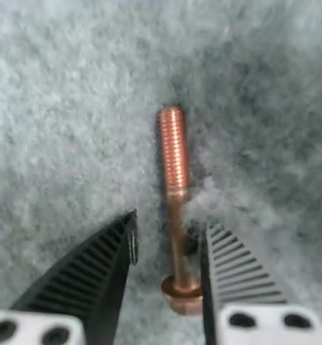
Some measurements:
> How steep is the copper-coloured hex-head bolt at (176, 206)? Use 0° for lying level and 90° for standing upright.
5 degrees
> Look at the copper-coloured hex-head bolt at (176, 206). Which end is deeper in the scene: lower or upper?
lower
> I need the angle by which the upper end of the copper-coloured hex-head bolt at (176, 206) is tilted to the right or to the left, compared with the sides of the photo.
left by 2 degrees
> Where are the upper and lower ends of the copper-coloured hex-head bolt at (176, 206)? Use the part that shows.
(173, 106) and (180, 315)
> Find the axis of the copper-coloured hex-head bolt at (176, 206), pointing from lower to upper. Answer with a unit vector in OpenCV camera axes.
(-0.04, -0.98, -0.18)
